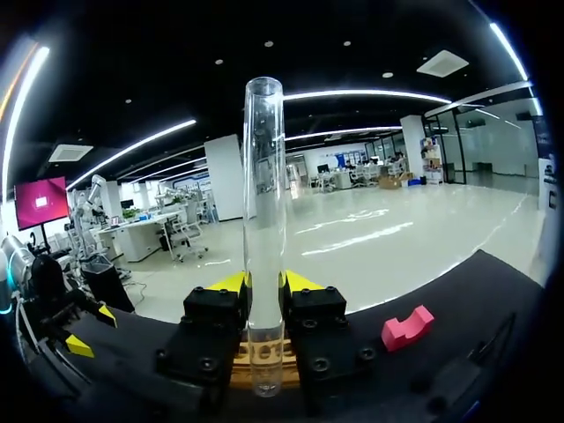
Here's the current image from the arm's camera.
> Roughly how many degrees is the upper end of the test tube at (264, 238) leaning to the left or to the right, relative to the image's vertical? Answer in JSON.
{"direction": "left", "degrees": 1}
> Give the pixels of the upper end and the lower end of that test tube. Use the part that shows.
(264, 77) and (267, 396)
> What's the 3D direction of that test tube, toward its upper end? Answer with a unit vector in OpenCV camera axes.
[-0.01, -1.00, 0.02]
